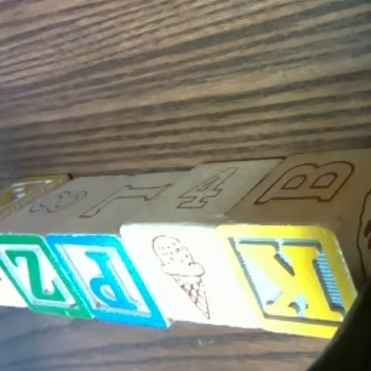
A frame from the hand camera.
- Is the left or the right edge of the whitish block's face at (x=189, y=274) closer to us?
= Right
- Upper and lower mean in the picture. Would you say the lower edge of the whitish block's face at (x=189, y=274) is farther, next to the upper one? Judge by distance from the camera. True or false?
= True
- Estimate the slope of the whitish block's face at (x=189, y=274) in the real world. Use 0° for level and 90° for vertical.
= 1°
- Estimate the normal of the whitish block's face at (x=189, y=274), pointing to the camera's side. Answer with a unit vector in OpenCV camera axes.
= [-0.64, 0.50, -0.58]
